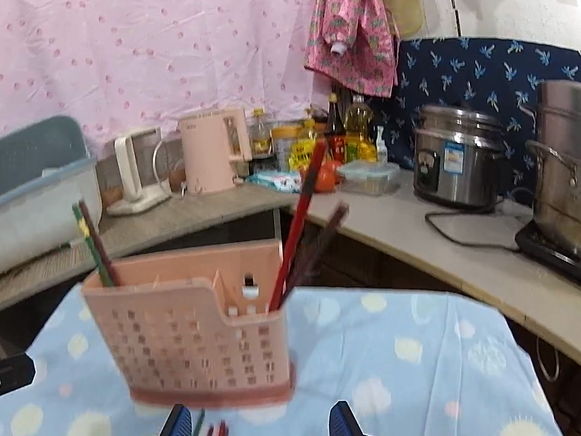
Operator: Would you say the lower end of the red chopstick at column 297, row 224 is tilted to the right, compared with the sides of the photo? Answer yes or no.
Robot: no
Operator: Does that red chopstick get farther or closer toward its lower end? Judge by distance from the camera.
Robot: farther
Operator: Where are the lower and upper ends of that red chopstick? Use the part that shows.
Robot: column 271, row 311 and column 323, row 138
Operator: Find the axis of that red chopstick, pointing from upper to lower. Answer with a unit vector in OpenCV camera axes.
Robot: [-0.26, 0.91, 0.31]
